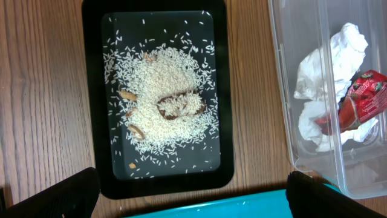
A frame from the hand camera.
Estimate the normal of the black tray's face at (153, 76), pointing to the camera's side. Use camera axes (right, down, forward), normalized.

(0.12, 0.04, -0.99)

